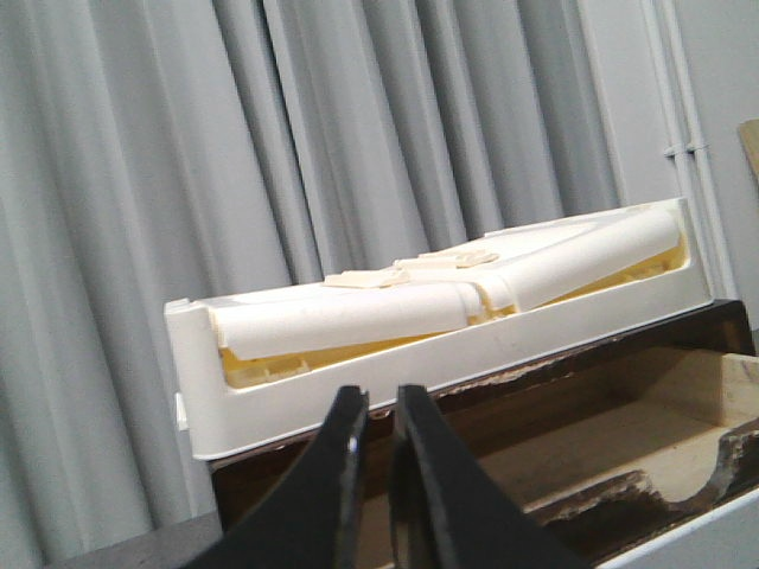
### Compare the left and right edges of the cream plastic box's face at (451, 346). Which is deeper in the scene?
right

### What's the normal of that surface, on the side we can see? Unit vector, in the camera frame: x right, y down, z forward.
[0.32, -0.10, -0.94]

